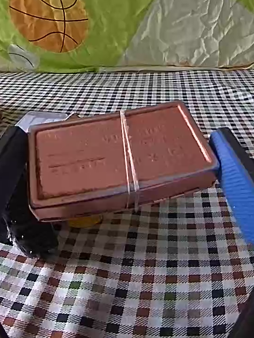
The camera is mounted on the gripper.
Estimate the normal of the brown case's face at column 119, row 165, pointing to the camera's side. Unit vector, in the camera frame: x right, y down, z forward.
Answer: x=0.00, y=-0.55, z=-0.84
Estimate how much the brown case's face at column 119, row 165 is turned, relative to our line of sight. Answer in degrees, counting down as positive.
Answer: -34
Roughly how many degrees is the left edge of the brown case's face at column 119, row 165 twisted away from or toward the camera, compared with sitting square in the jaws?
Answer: 2 deg away
